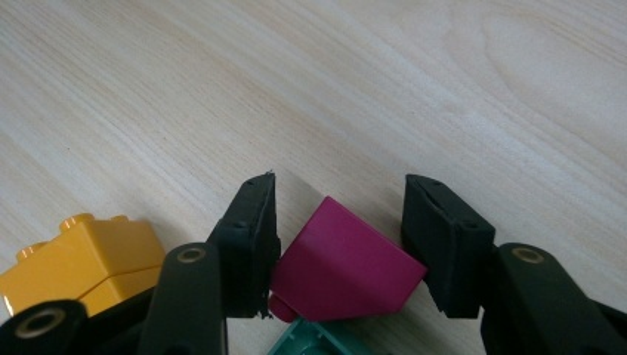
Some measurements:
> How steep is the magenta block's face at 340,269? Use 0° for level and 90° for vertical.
4 degrees
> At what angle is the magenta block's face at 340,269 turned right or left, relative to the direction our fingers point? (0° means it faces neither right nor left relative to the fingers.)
6 degrees left
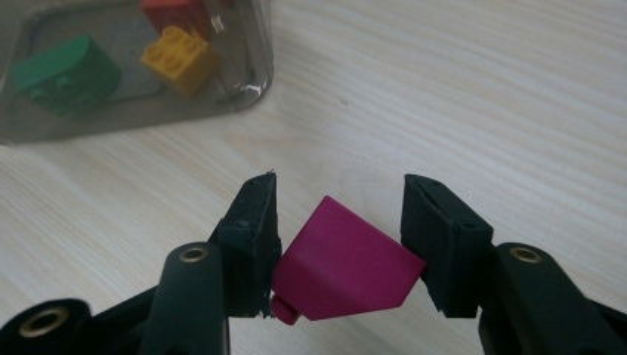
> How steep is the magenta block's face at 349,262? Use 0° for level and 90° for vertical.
3 degrees
